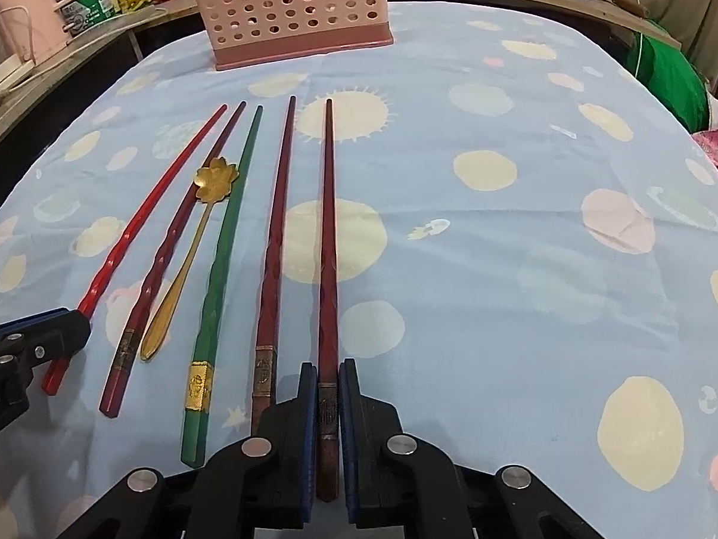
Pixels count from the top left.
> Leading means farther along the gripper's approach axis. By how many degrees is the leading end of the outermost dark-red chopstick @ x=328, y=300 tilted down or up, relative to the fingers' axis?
40° up.
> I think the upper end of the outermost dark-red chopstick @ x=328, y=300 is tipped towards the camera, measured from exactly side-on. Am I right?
No.
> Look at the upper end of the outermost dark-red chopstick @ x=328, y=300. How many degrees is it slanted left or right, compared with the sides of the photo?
0°.
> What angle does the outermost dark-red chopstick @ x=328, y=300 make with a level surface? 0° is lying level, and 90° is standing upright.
0°.
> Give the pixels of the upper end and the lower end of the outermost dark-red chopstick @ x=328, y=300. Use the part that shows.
x=329, y=99 and x=328, y=501
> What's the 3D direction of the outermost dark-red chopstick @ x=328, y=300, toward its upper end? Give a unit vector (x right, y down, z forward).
x=-0.05, y=-0.80, z=0.60
